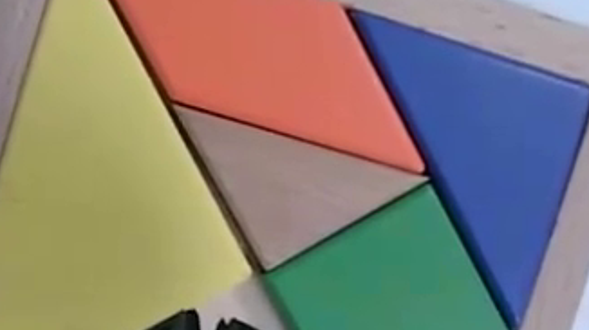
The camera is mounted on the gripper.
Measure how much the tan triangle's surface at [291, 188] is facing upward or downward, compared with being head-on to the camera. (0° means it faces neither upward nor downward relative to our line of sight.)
3° up
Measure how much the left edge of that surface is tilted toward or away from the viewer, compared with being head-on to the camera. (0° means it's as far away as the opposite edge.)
6° toward
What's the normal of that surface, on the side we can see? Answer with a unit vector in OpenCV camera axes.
(0.11, -0.08, -0.99)
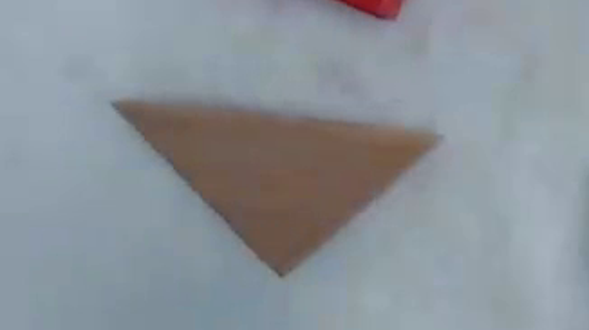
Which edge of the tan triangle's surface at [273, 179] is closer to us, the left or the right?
right
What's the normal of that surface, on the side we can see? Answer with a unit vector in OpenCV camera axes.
(-0.35, 0.19, -0.92)
